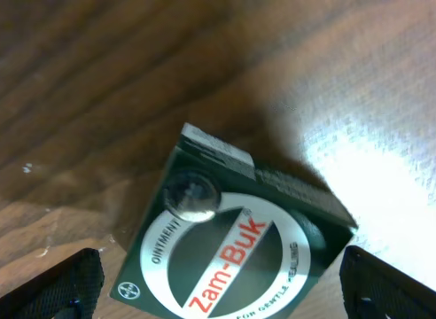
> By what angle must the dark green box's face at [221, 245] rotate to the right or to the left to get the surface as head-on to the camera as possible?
Turn it 1° to the right.
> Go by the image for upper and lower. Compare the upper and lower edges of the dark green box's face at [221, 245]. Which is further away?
The lower edge.
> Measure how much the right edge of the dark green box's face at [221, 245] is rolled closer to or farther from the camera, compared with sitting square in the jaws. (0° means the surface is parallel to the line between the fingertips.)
2° closer to the camera.
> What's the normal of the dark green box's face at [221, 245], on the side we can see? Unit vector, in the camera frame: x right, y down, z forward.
[-0.03, 0.36, -0.93]
